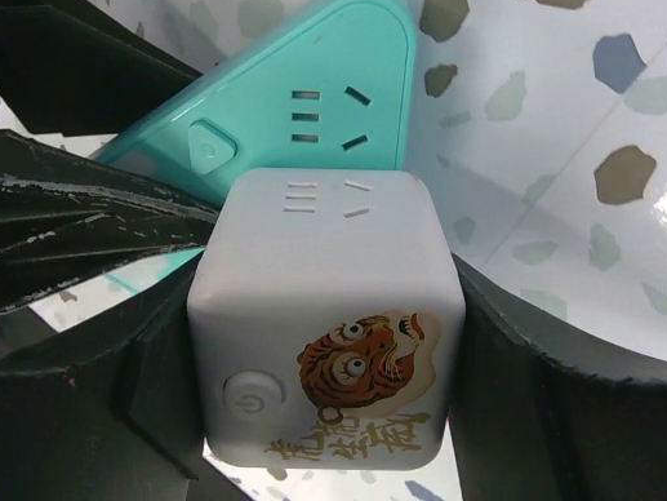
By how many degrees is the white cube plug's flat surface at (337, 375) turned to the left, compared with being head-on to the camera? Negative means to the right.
-1
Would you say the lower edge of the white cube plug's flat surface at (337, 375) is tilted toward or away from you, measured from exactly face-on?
Away.
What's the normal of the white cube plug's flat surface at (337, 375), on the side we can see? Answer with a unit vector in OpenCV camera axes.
x=0.00, y=0.50, z=-0.87
